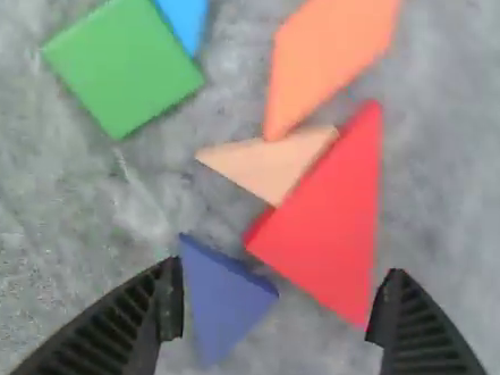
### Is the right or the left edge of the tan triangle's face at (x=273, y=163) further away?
Right.

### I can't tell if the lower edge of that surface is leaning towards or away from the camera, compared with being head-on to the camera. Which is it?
Away.

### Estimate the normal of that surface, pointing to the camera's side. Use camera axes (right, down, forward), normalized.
x=0.14, y=0.41, z=-0.90

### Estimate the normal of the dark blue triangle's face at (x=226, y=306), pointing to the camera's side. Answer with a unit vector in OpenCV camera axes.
x=0.16, y=0.42, z=-0.90

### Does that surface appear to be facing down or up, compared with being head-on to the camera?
Down.

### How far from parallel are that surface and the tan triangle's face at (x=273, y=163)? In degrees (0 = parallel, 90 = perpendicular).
1°.

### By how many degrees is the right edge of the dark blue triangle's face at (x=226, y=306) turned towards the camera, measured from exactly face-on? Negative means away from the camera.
-9

